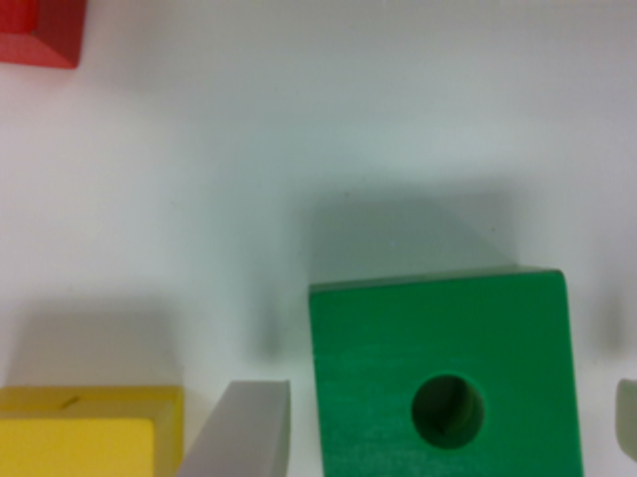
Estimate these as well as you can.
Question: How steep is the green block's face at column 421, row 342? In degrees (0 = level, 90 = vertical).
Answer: 0°.

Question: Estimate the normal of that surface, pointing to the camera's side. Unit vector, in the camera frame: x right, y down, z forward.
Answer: x=0.01, y=-0.01, z=-1.00

